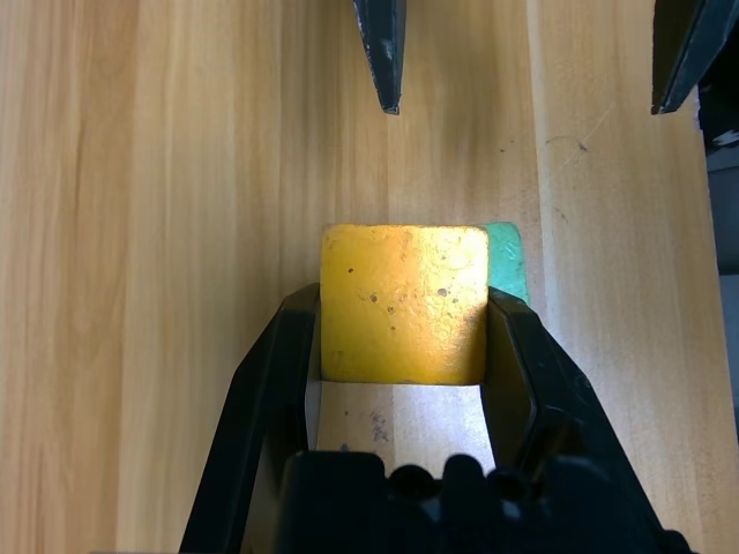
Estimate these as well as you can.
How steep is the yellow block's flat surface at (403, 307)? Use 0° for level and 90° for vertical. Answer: 8°
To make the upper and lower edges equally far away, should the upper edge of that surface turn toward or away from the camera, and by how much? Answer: turn it 5° away from the camera
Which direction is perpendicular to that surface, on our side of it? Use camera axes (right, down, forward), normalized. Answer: (-0.04, 0.01, -1.00)
